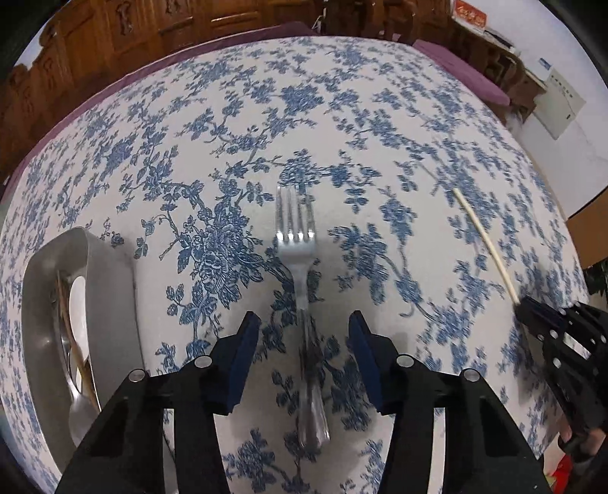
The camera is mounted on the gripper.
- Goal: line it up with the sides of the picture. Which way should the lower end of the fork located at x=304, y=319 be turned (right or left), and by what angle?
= Turn it 5° left
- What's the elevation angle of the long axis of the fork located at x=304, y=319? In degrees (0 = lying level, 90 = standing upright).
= 2°
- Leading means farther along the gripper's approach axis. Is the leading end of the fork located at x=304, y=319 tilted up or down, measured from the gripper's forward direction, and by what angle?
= 57° up
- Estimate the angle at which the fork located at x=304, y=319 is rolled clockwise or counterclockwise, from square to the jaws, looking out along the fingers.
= 6° counterclockwise
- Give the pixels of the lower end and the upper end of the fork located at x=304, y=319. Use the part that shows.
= x=316, y=451 and x=292, y=184
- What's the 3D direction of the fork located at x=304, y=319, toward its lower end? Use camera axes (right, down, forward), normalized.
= x=0.09, y=0.93, z=-0.35
